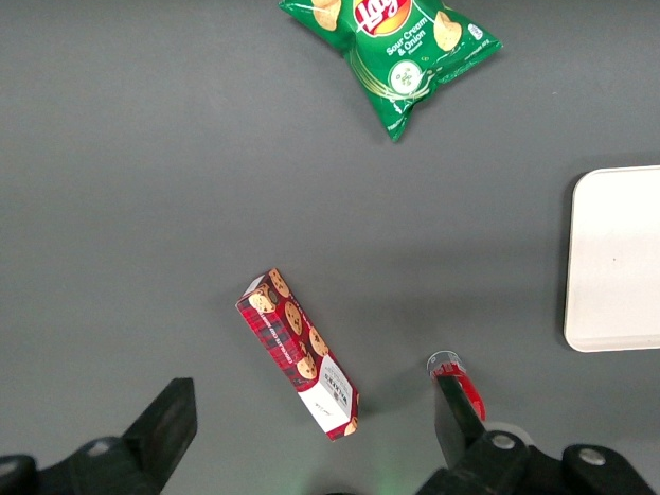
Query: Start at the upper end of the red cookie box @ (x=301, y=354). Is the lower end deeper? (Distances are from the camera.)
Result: yes
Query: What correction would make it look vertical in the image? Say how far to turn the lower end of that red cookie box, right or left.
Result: turn it left by 34 deg
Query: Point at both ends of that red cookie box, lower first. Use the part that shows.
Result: (x=353, y=431) and (x=251, y=281)
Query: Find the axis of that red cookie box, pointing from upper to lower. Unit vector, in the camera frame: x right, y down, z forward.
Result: x=0.53, y=0.83, z=0.16
